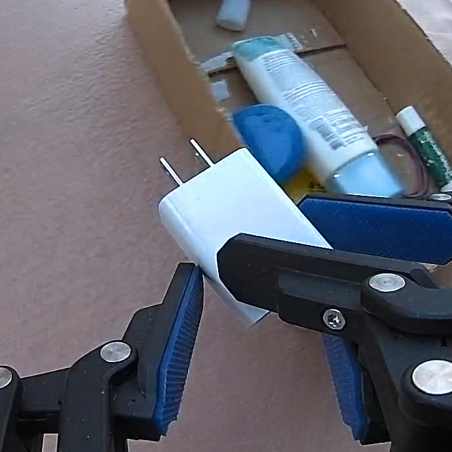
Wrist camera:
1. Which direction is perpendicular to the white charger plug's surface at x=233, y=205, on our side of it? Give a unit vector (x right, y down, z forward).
x=0.10, y=-0.34, z=-0.94
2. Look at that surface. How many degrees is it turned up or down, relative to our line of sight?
23° up
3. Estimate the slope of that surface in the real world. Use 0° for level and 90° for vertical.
7°
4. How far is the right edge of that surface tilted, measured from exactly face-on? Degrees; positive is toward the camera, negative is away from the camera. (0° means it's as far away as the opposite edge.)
-8
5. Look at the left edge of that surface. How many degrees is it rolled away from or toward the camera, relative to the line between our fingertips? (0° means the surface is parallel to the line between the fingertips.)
10° toward the camera
